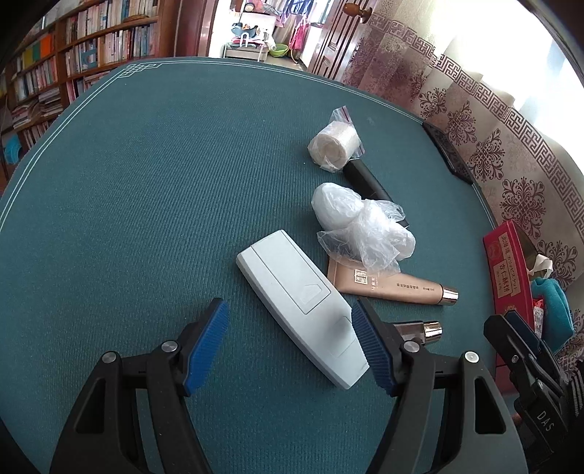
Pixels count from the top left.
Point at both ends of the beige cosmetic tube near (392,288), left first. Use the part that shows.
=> (325,278) and (458,295)
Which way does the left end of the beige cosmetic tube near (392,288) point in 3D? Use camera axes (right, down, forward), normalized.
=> (-0.98, -0.18, -0.08)
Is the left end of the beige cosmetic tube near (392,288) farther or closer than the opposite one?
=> Closer
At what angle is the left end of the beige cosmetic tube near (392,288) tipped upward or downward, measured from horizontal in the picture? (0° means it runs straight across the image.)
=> Upward by 7°
